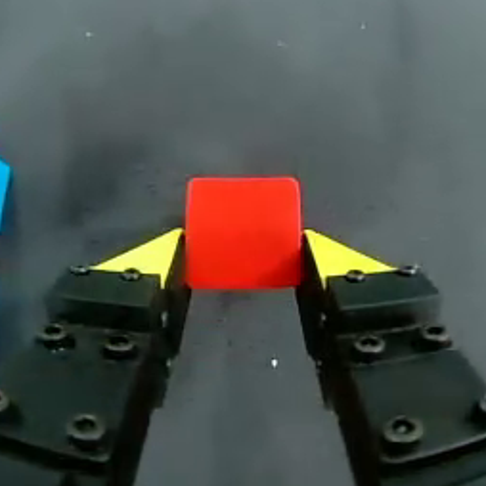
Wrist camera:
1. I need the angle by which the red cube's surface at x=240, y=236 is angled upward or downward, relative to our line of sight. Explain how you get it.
Normal (right, down, forward): (-0.03, -0.06, -1.00)
Result: upward by 5°
